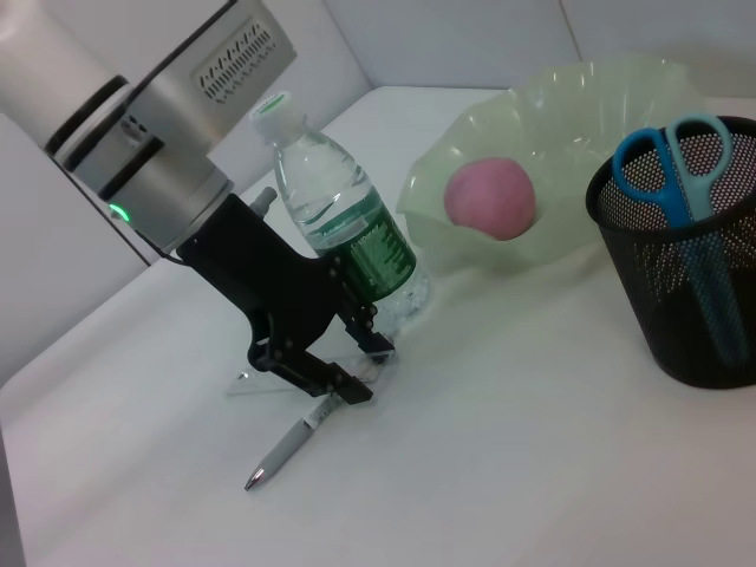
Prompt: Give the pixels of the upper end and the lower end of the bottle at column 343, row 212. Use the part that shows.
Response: column 261, row 103 and column 420, row 315

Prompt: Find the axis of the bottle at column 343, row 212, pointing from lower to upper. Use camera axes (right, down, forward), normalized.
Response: x=-0.57, y=-0.74, z=-0.35

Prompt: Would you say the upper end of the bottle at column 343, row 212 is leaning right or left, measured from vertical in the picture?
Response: left

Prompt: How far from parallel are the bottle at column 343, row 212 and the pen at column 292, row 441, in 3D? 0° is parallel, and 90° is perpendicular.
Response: 89°

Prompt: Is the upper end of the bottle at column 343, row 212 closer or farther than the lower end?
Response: closer

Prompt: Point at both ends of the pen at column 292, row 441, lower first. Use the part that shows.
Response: column 245, row 490 and column 337, row 395

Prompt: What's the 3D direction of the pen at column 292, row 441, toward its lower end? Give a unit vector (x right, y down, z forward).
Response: x=-0.69, y=0.68, z=-0.26

